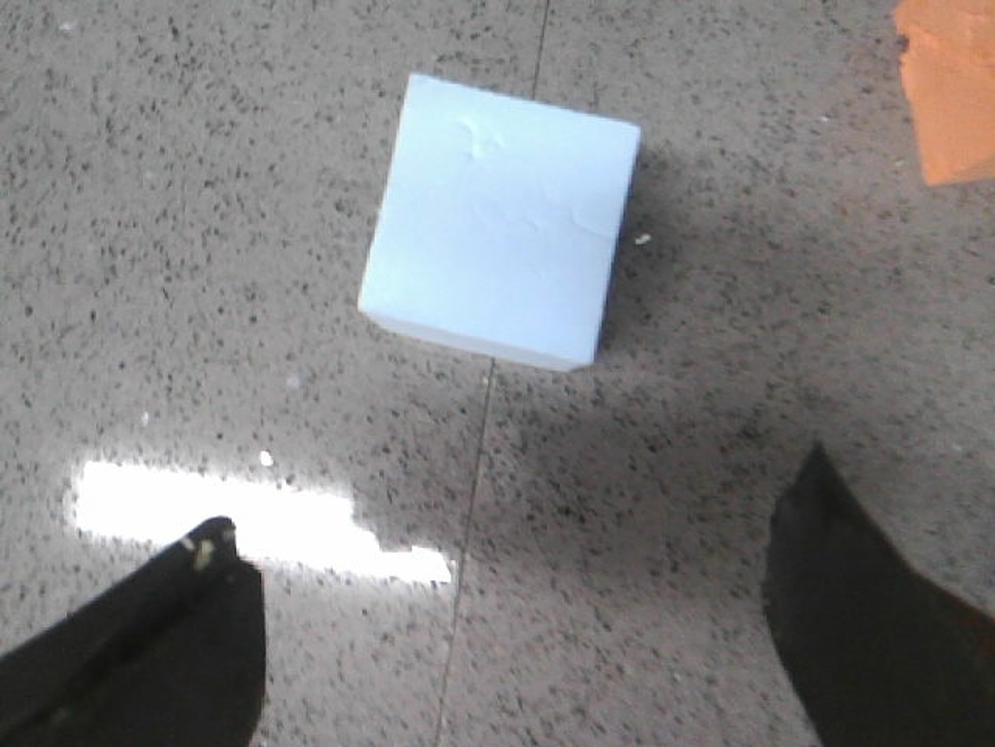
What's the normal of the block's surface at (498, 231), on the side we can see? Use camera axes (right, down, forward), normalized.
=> [0.03, -0.06, -1.00]
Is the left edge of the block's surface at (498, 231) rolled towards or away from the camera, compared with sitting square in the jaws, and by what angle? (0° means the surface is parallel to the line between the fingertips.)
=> 2 deg towards the camera
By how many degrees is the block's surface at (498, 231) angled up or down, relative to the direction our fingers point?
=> 25 deg up
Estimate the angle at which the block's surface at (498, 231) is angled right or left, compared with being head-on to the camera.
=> 2 deg right
